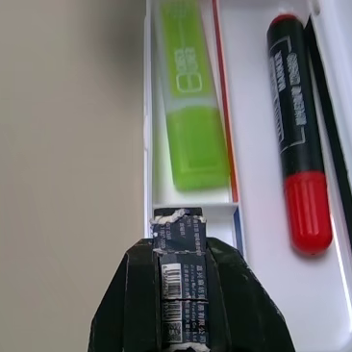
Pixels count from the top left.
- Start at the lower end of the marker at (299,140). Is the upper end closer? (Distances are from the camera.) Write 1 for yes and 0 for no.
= 0
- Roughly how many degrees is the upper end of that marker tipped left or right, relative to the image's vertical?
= 7 deg left
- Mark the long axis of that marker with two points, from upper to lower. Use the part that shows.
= (282,14) and (313,254)
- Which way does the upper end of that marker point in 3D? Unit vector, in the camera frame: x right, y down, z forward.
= (-0.01, -0.89, 0.46)
